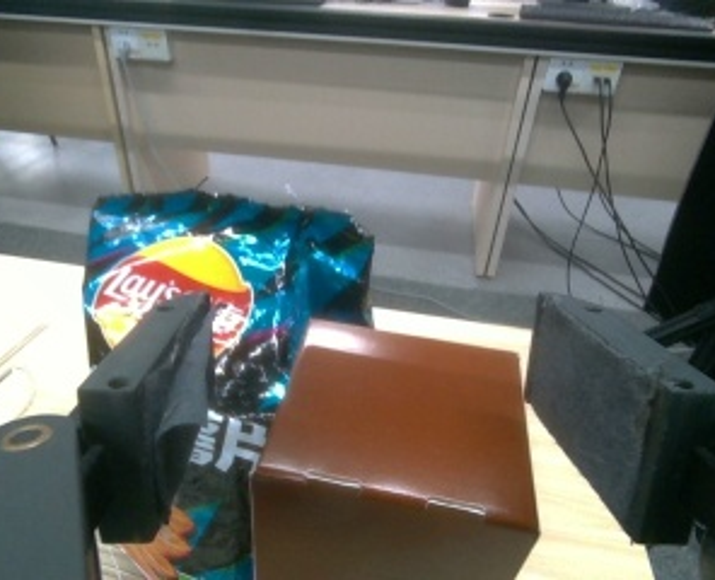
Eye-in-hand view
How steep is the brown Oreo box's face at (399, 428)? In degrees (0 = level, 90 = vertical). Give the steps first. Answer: Normal (right, down, forward): [0.10, -0.81, -0.58]
Up: [0.07, -0.82, -0.57]
Result: 2°
